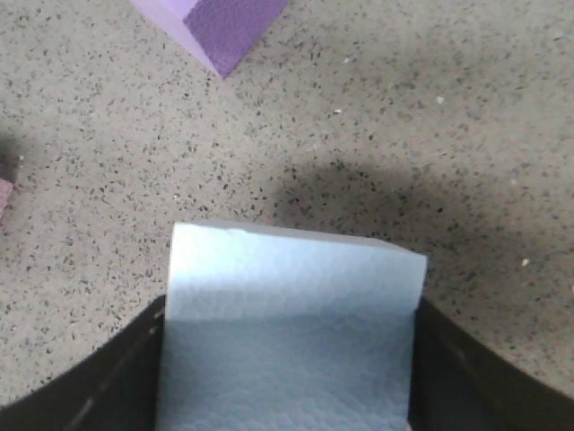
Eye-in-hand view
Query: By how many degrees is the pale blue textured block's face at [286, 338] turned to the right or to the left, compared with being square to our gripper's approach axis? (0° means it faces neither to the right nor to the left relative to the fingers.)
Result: to the right by 3 deg
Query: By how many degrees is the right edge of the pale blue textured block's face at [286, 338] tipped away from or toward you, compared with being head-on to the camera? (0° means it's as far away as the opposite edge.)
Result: away from me by 2 deg
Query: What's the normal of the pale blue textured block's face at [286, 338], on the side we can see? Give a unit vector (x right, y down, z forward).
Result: [0.04, -0.02, -1.00]
